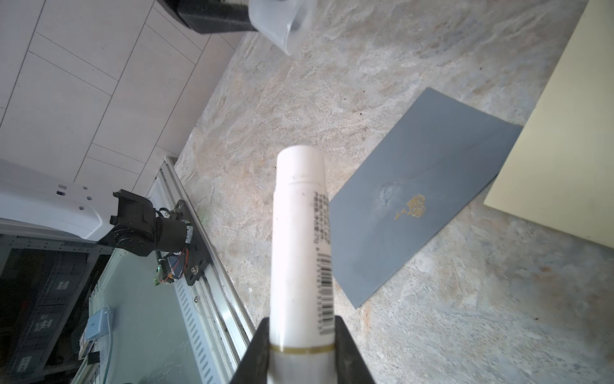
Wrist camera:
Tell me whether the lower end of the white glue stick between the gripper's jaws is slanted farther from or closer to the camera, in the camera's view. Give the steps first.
Ends: lower (302, 383); upper (298, 145)
Axis, upper to lower (right, down, forward): (0.03, 0.91, -0.41)
Result: closer
